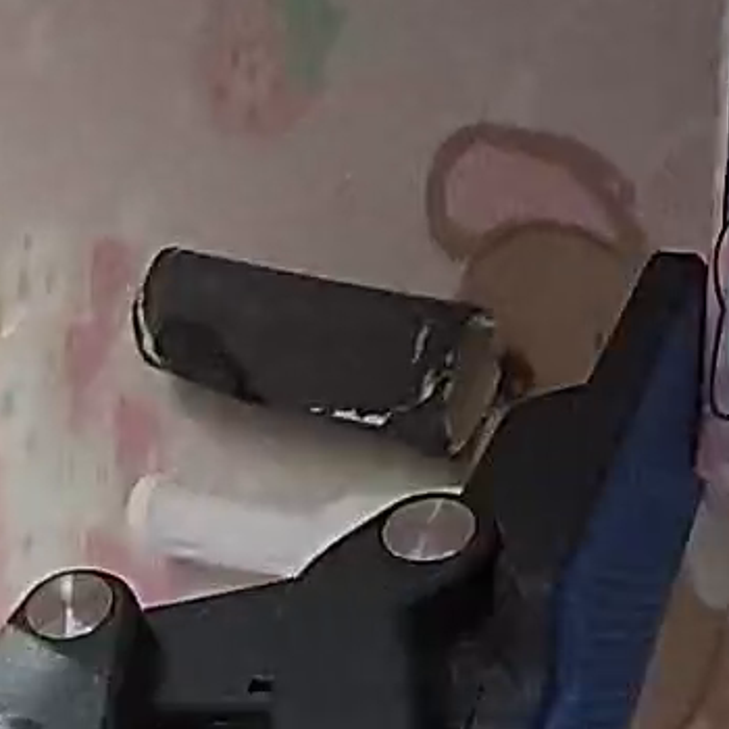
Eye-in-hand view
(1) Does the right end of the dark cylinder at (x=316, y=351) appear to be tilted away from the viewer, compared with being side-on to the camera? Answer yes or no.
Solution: No.
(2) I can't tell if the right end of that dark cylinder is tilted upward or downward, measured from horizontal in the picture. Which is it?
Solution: Down.
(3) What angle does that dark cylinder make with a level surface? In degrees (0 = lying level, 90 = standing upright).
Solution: 3 deg.
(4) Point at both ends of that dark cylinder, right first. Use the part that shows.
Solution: (x=503, y=391) and (x=132, y=303)
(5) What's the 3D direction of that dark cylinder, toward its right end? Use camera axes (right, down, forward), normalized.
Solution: x=0.84, y=0.16, z=-0.52
